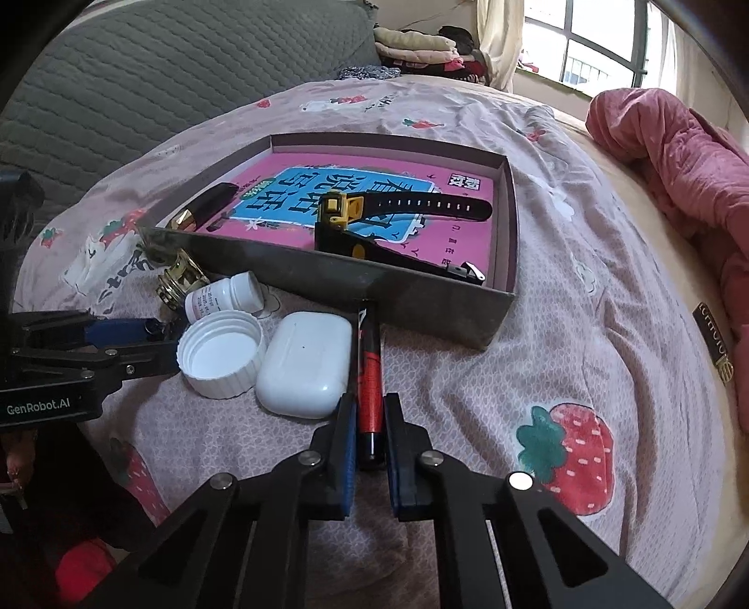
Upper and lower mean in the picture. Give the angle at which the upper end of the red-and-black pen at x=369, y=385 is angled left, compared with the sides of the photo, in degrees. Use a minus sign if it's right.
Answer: 1
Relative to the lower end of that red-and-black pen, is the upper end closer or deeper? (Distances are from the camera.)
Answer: Deeper
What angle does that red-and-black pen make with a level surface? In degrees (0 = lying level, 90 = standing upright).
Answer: 2 degrees
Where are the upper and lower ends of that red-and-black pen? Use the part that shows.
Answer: x=368, y=300 and x=371, y=469
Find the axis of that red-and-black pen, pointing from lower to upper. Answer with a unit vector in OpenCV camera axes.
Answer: (-0.03, -0.75, 0.66)
